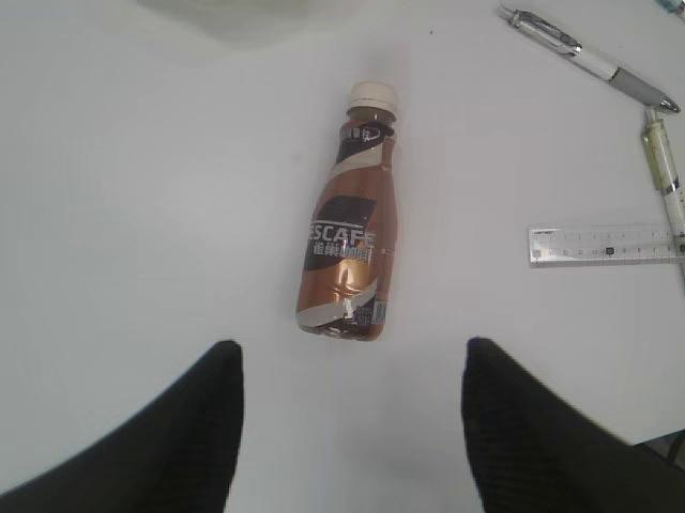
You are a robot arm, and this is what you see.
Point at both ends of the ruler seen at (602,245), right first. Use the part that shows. (684,242) and (528,248)
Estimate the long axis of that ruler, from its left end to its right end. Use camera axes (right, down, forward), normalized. [1.00, -0.04, -0.01]
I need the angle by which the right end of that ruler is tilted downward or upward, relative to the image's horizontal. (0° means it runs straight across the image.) Upward by 2 deg.
